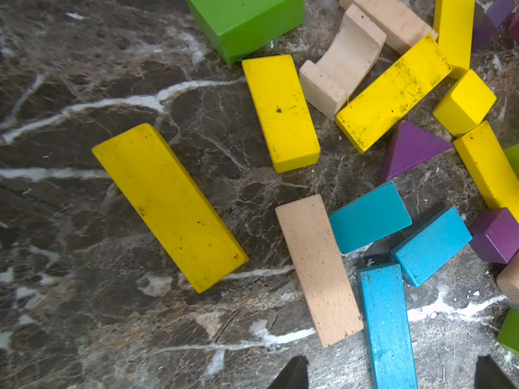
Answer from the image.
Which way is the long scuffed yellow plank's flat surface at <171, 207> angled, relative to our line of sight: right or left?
Left
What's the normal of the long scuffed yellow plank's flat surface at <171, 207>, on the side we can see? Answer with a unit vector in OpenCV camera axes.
[-0.11, -0.14, -0.98]
